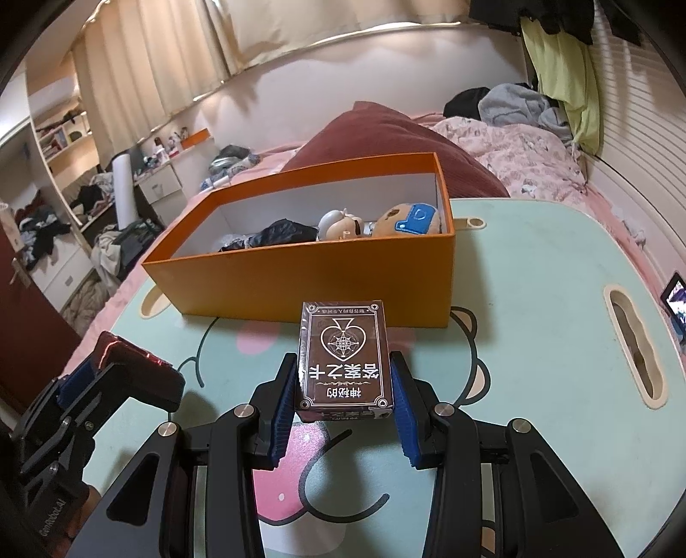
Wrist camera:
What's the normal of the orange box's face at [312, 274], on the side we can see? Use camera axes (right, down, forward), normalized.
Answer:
[-0.20, 0.72, -0.67]
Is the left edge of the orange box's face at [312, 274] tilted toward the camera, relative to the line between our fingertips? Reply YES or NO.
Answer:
NO
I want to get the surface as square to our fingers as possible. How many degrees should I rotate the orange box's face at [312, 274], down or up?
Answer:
Turn it 35° up
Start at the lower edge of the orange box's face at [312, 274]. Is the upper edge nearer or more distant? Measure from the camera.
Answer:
Nearer
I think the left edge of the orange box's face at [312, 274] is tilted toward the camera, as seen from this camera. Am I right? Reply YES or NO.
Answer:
NO
